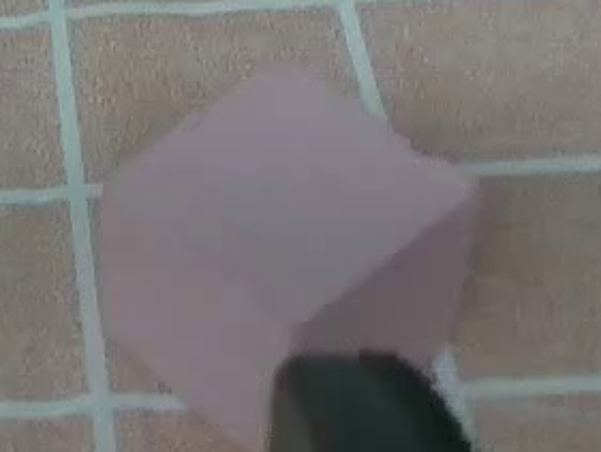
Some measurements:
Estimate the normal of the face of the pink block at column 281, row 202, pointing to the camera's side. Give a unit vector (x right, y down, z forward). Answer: [0.05, -0.64, -0.77]
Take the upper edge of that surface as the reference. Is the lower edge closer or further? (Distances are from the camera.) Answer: Closer.
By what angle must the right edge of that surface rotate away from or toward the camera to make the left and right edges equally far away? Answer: Turn it 3 degrees toward the camera.
